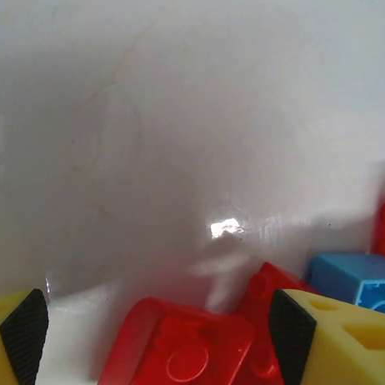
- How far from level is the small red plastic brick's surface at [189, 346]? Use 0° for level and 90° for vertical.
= 3 deg
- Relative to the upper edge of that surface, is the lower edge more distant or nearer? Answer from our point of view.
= More distant
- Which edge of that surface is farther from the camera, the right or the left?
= Right
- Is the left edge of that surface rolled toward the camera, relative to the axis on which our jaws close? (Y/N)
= Y
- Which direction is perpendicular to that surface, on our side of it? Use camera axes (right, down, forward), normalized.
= x=0.37, y=0.22, z=-0.91
